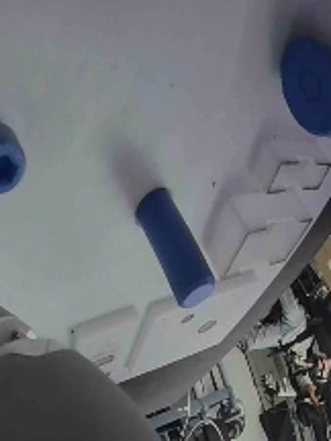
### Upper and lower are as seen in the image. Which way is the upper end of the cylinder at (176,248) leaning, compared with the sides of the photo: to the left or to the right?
To the left.

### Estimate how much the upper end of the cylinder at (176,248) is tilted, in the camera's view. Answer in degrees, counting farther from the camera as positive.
25

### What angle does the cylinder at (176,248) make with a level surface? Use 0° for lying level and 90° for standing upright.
88°.

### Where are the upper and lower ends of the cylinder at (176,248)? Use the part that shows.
(147,196) and (201,302)

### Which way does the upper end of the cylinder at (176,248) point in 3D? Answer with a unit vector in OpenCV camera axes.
[-0.50, -0.72, 0.49]

